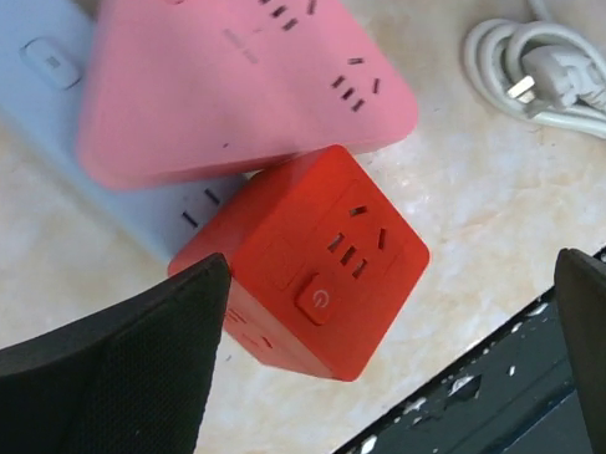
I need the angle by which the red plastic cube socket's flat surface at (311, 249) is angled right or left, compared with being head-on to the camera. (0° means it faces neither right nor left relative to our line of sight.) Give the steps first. Normal (right, down, forward): x=0.49, y=-0.09, z=-0.87
Result: 30° right
